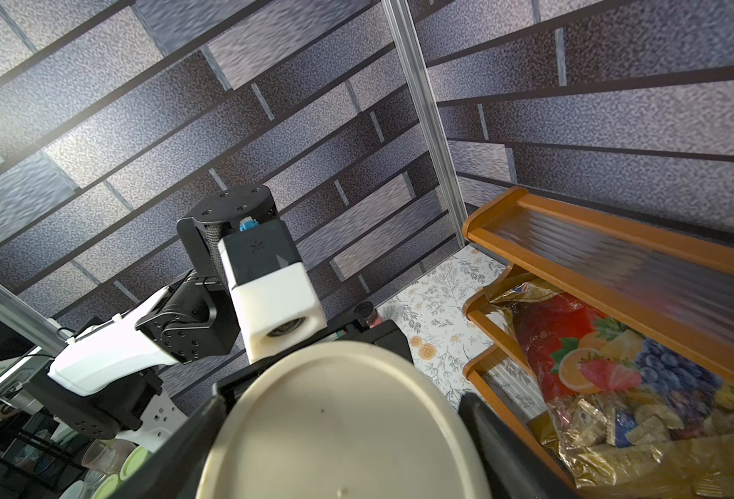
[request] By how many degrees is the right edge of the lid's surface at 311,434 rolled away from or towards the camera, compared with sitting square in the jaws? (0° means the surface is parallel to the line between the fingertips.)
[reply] Towards by 6 degrees
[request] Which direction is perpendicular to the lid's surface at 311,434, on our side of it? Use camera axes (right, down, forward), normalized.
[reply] x=-0.02, y=-0.41, z=-0.91
